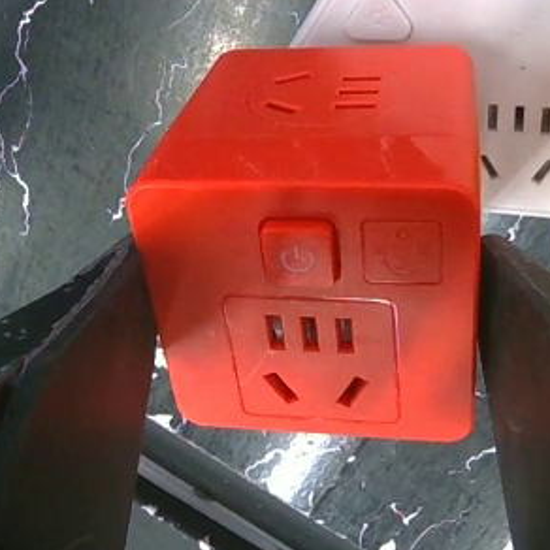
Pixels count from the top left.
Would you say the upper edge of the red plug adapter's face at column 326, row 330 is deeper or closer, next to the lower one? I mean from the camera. closer
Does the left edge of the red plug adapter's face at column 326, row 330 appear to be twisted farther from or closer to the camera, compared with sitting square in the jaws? farther from the camera
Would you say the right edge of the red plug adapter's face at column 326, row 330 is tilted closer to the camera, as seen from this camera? yep
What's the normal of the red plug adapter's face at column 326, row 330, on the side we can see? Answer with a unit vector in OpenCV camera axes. [-0.20, 0.56, -0.80]
